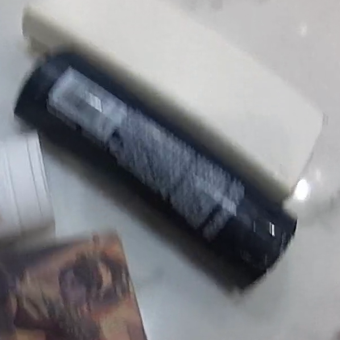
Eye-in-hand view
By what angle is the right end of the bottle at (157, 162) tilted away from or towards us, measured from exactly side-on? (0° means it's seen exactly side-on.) 3 deg towards us
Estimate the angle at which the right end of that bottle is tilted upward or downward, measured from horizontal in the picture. 37 deg downward
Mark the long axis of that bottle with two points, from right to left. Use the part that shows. (277, 260) and (31, 73)
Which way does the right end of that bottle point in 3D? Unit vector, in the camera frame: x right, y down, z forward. x=0.79, y=0.61, z=-0.02
